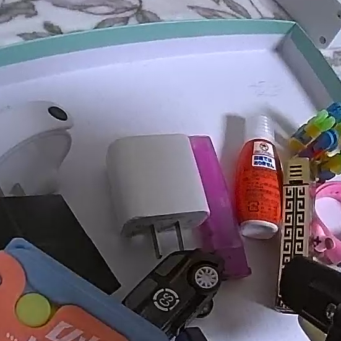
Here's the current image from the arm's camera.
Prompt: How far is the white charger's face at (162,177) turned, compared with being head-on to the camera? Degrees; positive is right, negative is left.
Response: 18

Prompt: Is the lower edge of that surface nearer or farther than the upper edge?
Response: Nearer

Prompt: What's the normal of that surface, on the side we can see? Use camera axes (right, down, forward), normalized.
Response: (0.29, -0.46, -0.84)

